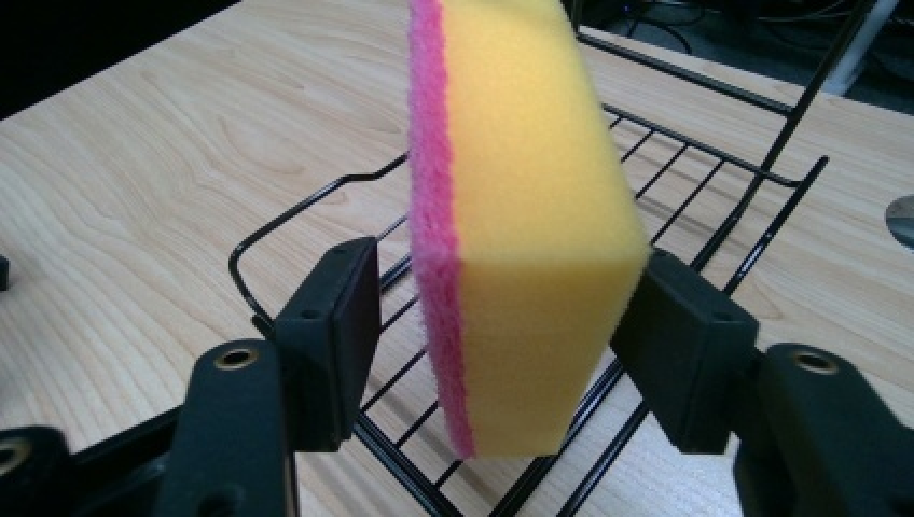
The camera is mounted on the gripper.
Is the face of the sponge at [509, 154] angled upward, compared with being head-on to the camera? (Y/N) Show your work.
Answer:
Normal (right, down, forward): (0.00, -0.56, -0.83)
Result: Y
